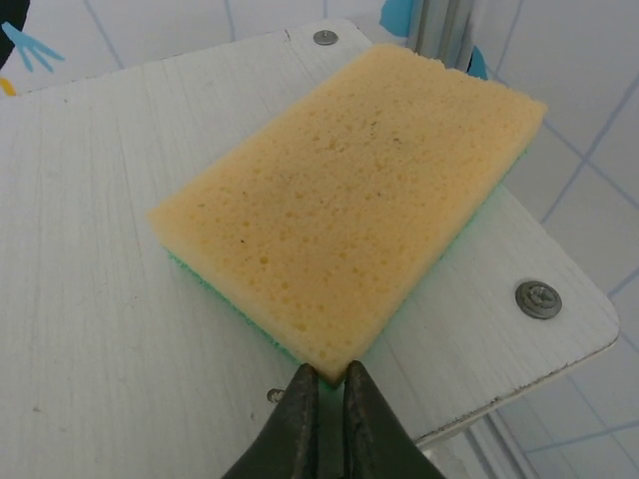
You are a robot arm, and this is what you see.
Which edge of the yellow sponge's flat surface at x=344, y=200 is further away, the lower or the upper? upper
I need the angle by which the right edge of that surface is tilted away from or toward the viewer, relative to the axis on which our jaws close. toward by 1°
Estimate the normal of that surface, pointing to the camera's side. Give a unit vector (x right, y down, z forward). x=-0.04, y=-0.56, z=-0.83
